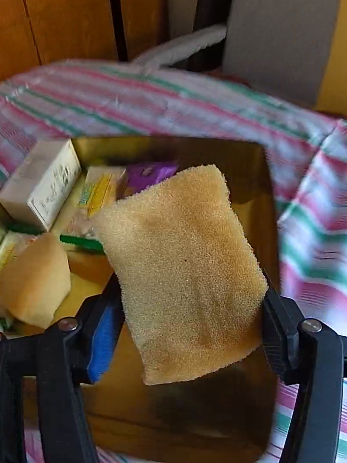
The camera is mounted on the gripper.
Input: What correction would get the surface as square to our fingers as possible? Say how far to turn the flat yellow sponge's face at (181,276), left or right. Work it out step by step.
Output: Normal (right, down, forward): (-0.02, -0.14, -0.99)
Fingers: (0.05, -0.36, 0.93)
Result: Turn it 2° left.
